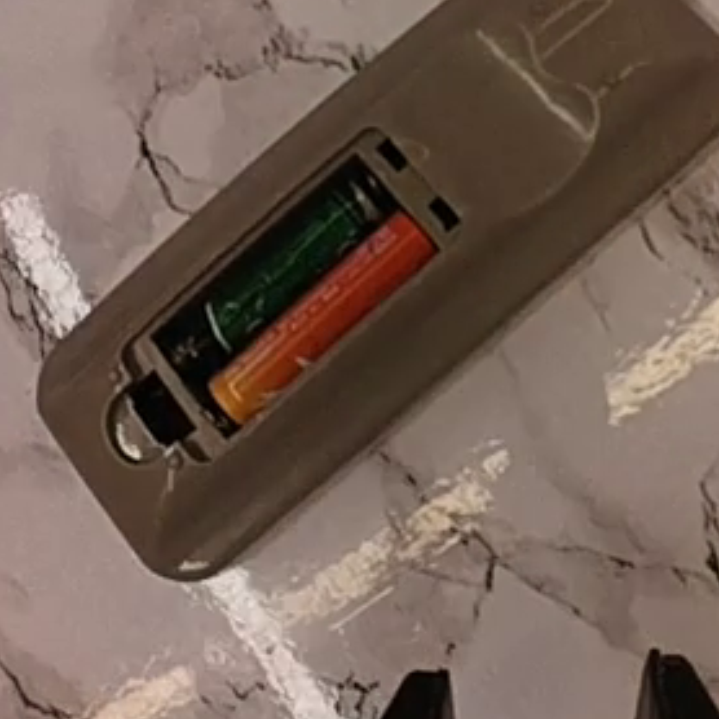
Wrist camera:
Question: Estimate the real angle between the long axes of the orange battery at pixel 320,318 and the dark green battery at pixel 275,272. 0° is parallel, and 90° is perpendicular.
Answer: 1°

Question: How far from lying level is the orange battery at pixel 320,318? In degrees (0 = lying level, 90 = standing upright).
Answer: 1°

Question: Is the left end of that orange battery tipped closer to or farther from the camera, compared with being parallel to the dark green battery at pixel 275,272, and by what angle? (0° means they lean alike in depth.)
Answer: 1° farther from the camera

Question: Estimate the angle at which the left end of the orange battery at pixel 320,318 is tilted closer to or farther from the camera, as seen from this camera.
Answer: 8° farther from the camera

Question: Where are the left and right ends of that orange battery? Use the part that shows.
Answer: 222,407 and 420,229

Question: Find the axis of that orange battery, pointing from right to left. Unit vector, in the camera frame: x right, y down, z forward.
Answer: x=-0.74, y=0.66, z=0.13

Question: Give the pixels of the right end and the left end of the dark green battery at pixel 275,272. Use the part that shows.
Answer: 377,181 and 174,365

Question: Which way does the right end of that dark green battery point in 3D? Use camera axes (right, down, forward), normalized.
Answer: x=0.74, y=-0.66, z=-0.13

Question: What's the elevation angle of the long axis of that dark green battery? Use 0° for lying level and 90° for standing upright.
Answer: 1°

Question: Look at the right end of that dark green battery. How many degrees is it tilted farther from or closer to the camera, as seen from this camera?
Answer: 8° closer to the camera

